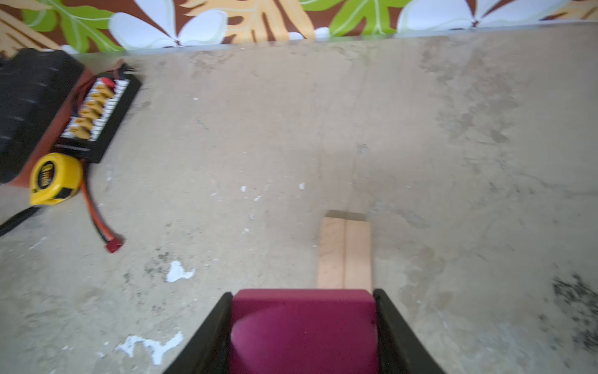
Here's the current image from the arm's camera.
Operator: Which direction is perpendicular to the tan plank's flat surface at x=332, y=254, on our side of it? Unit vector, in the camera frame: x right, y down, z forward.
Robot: x=-0.12, y=-0.38, z=-0.92
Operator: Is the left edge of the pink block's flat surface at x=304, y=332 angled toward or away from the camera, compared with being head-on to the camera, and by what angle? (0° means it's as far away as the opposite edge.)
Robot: Away from the camera by 1°.
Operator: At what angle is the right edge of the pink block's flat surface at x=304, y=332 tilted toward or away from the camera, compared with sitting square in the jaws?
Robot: Toward the camera by 3°.
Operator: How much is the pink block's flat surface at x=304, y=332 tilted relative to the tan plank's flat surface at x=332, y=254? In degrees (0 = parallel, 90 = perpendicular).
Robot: 6°.
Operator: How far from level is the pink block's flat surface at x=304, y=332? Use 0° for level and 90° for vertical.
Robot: 4°.
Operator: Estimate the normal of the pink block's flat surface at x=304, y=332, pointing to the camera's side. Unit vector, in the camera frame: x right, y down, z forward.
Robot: x=-0.04, y=-0.33, z=-0.94
